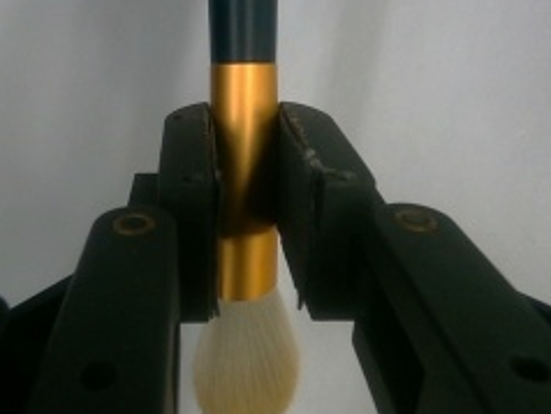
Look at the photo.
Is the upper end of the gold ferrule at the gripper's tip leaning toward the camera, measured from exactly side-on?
Yes.
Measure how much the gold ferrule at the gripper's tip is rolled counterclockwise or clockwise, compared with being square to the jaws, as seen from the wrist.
4° counterclockwise.
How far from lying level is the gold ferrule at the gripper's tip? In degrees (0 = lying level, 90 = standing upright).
10°.
